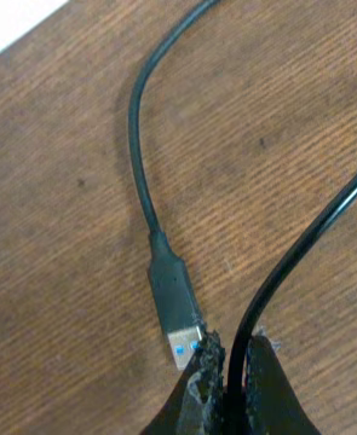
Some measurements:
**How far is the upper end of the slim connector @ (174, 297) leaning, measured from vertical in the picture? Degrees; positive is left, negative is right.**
17

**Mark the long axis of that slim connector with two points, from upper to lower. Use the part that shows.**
(155, 232) and (195, 364)

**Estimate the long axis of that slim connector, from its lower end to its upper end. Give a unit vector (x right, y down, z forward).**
x=-0.29, y=-0.94, z=0.20

